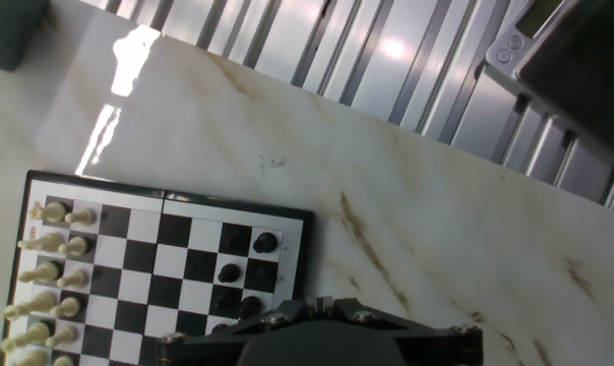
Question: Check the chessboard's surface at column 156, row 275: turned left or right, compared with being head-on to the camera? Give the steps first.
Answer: Normal (right, down, forward): (-0.13, 0.00, -0.99)
Result: Left.

